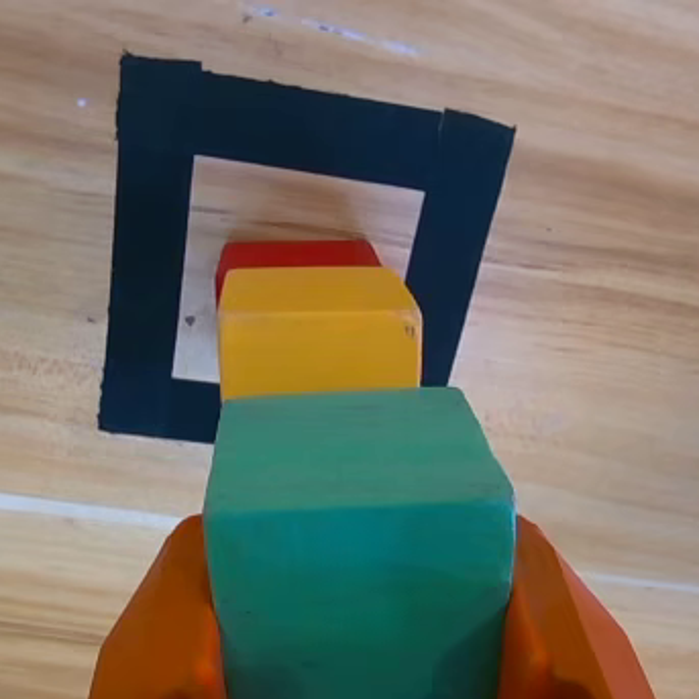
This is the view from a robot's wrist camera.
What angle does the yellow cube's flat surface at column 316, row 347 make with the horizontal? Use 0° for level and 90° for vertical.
2 degrees.
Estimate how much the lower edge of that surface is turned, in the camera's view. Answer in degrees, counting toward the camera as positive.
-15
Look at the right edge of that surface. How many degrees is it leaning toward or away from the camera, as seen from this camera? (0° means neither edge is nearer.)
3 degrees away.
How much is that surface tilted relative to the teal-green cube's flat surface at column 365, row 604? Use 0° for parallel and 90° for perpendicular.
1 degree.
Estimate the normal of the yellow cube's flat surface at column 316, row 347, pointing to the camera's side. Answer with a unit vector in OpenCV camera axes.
(0.10, 0.26, -0.96)
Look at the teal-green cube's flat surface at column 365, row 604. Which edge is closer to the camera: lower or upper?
Upper.
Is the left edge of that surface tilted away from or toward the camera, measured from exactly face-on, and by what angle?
7 degrees toward.
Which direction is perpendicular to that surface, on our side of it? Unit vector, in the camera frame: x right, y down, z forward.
(0.08, 0.24, -0.97)
